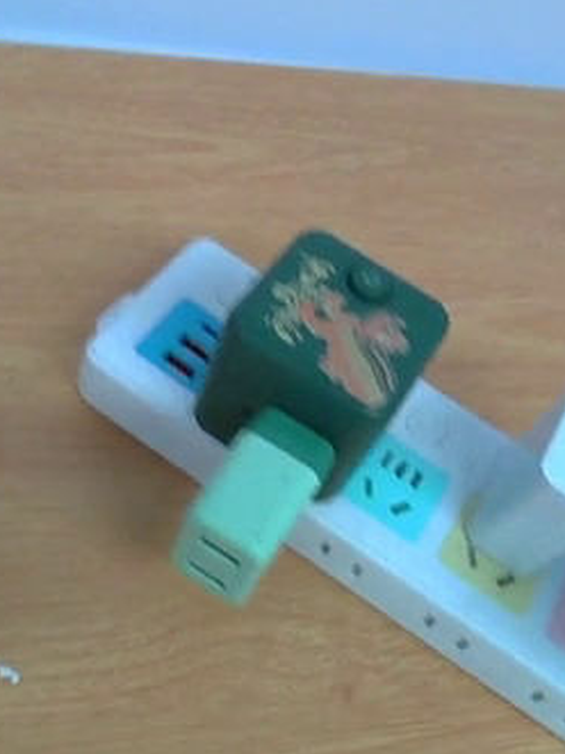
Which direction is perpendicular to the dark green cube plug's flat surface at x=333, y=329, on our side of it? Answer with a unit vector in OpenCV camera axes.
(0.26, -0.55, -0.79)
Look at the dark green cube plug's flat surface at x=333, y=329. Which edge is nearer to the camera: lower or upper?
Lower
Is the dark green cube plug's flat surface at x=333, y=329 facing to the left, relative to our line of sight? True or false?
False
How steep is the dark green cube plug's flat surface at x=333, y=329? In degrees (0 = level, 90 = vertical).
2°
